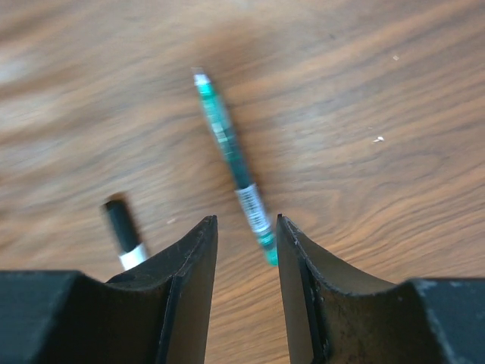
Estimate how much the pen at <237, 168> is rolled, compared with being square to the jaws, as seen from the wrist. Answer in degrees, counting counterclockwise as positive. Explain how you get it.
Ends: upper <197, 66>; lower <276, 265>
Axis, lower to upper (right, down, forward): [-0.35, -0.86, -0.36]
Fingers: [0.01, -0.76, 0.65]
Result: 22
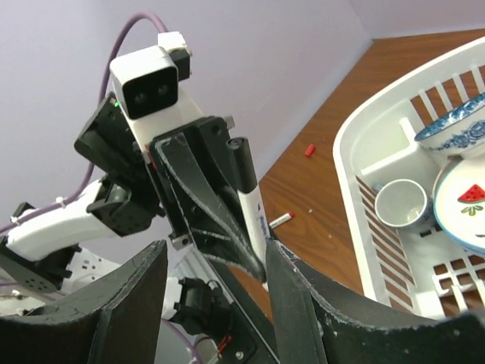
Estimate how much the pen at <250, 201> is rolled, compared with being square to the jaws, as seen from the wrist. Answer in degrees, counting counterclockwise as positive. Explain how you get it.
Ends: upper <236, 137>; lower <264, 266>
Axis, lower to upper (right, down, forward): [-0.19, -0.83, -0.53]
Fingers: [-0.05, -0.72, 0.69]
Result: 13
